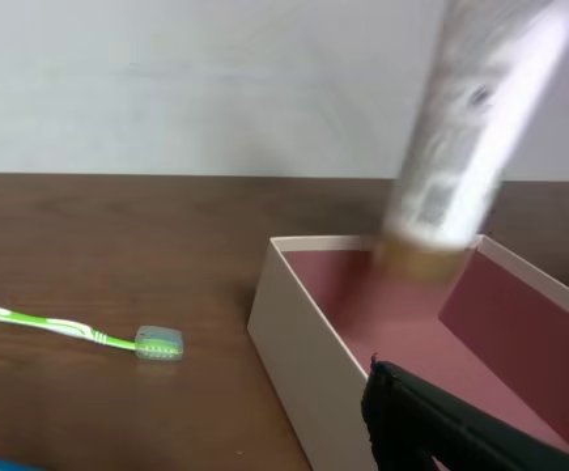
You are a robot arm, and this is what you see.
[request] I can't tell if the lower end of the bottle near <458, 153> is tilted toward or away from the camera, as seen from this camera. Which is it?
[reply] Away from the camera
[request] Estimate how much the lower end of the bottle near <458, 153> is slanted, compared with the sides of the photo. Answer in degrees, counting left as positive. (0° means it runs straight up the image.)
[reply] 22
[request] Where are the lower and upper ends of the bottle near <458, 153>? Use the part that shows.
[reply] <408, 277> and <521, 0>
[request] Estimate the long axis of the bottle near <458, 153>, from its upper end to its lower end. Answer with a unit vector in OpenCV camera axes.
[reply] (-0.21, 0.89, 0.40)
